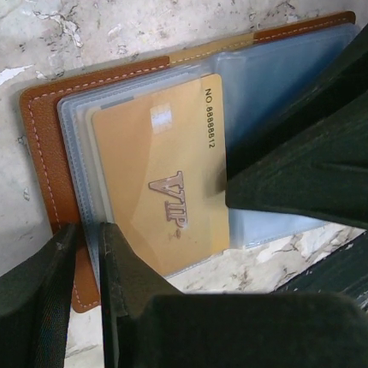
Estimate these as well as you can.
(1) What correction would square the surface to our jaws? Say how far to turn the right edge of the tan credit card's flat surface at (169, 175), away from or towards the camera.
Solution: Turn it 19 deg towards the camera.
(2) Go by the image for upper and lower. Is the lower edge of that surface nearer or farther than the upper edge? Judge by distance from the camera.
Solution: Farther.
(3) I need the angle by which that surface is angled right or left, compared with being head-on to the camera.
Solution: 30 deg right.
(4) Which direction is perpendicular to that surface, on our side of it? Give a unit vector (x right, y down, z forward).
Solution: [0.50, 0.36, -0.78]
